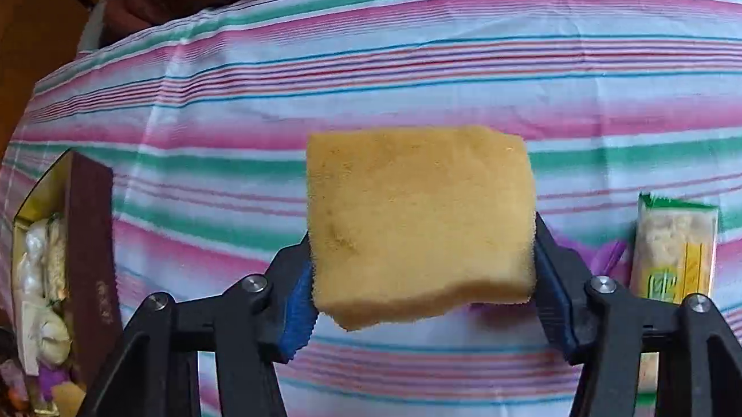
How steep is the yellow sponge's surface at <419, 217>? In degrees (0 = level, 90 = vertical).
11 degrees.
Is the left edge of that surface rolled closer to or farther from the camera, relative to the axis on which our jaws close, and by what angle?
Farther by 1 degree.
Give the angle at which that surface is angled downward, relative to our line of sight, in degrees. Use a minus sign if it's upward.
-16
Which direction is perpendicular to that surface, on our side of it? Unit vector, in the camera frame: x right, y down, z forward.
(-0.15, -0.29, -0.94)
